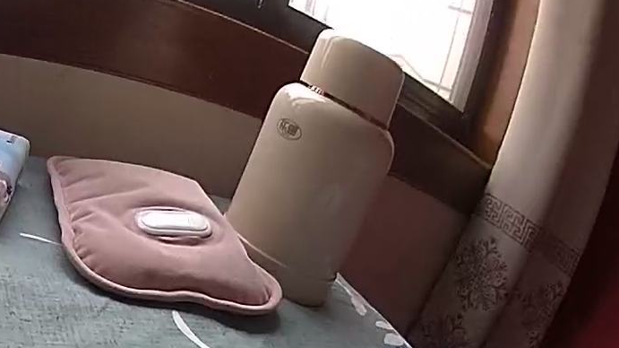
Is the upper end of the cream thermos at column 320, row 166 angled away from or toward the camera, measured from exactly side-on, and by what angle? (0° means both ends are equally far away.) 1 deg toward the camera
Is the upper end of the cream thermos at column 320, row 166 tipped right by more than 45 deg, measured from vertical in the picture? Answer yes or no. No
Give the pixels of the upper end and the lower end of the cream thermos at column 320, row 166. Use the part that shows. column 365, row 43 and column 266, row 288
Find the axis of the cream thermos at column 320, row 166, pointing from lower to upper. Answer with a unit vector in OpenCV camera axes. [0.42, -0.91, -0.05]
